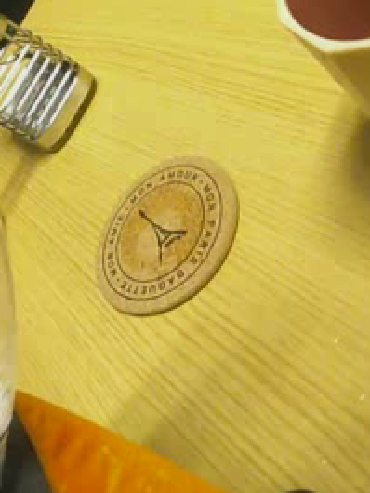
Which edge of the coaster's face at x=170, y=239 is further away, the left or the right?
Left
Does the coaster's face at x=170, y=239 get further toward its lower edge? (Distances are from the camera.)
No
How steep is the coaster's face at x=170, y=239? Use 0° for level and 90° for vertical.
2 degrees
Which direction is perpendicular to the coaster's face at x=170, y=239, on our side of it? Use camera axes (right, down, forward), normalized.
x=-0.56, y=-0.43, z=-0.71
